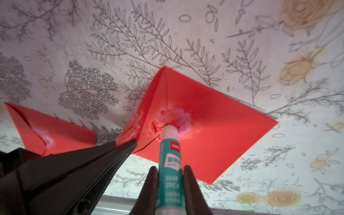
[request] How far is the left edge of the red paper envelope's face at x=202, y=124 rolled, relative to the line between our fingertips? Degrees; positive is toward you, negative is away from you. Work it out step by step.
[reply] Normal (right, down, forward): (-0.05, 0.51, -0.86)
Line between the fingertips: (1.00, 0.01, 0.01)
Result: -3
